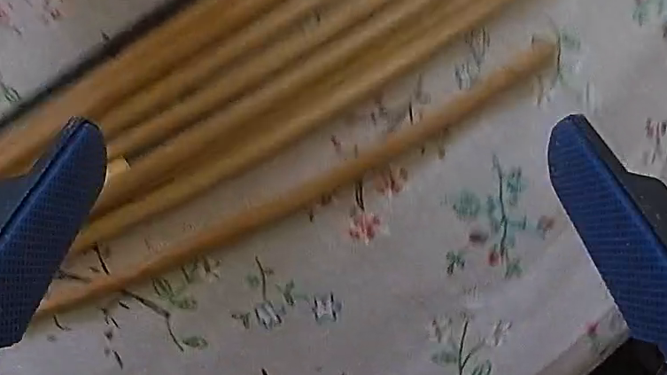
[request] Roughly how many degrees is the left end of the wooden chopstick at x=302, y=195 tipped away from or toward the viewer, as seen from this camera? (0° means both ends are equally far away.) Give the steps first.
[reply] Ends: left x=35, y=310; right x=556, y=45
Axis, right to left (right, down, forward): x=-0.87, y=0.48, z=-0.12
Result: toward the viewer by 5 degrees
